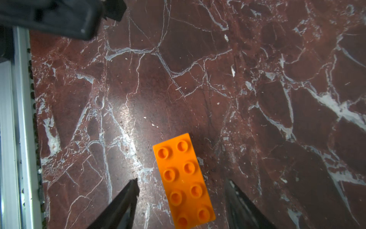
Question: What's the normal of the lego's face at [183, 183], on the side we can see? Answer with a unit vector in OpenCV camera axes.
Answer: [-0.03, -0.18, -0.98]

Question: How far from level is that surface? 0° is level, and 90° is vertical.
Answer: 3°

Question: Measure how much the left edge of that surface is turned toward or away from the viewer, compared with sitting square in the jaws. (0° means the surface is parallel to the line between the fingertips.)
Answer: away from the viewer by 3°

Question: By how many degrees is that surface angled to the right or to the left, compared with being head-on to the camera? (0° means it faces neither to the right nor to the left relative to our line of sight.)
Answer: to the left by 2°

